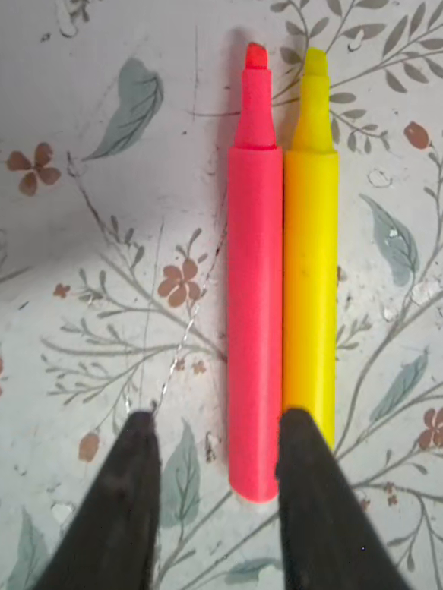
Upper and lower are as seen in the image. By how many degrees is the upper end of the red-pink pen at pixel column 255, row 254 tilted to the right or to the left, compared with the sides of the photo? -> 0°.
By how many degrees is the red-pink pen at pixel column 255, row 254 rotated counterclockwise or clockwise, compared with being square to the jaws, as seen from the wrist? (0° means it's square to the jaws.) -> 0°.
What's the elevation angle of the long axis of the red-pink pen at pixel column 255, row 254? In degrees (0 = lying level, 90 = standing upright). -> 0°.
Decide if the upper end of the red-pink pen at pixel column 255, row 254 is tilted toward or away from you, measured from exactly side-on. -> Toward me.
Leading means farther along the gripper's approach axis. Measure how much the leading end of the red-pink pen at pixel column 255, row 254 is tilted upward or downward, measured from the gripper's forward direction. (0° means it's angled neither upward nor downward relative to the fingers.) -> 71° upward.
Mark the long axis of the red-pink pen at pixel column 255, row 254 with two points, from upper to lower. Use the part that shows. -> column 255, row 43 and column 253, row 501
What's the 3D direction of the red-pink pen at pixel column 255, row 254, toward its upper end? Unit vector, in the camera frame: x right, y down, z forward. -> (-0.01, -0.92, -0.38)
